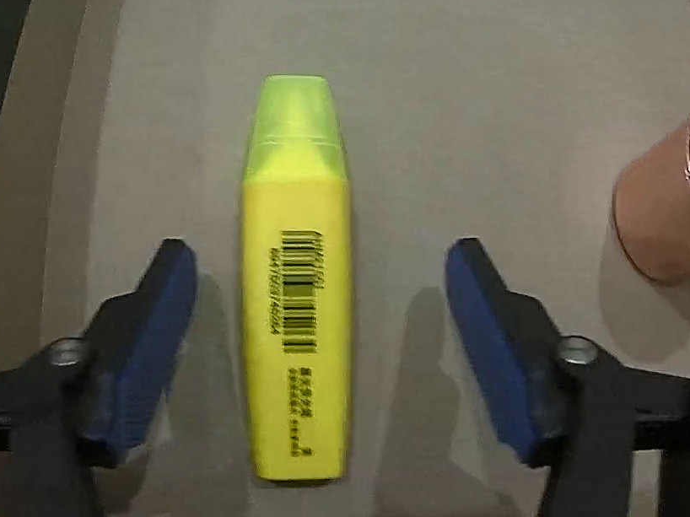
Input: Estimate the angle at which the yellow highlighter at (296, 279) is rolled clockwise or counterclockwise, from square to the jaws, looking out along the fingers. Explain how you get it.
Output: Ends: upper (297, 75); lower (297, 481)
Axis, lower to upper (right, down, forward): x=-0.02, y=-0.99, z=0.13
Fingers: x=-0.06, y=-0.52, z=0.85
Result: counterclockwise by 1 degree
